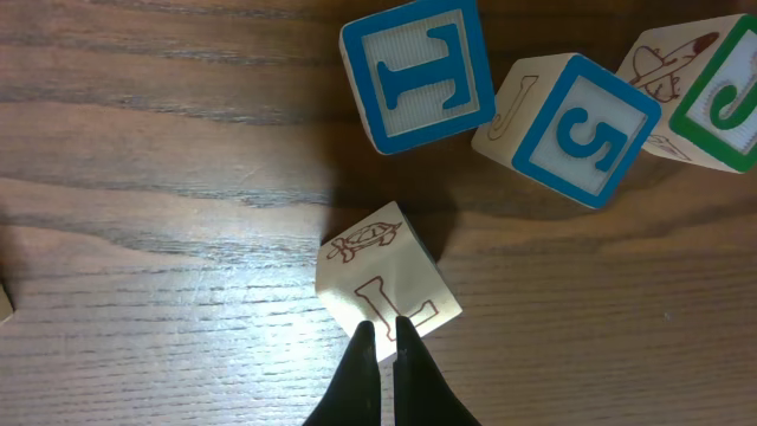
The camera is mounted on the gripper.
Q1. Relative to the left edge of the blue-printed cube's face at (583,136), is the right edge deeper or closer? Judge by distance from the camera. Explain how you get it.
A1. Normal (right, down, forward): [0.09, 0.31, -0.94]
Result: deeper

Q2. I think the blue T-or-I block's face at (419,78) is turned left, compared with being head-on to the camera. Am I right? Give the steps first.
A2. Normal (right, down, forward): [0.10, 0.32, -0.94]
Result: no

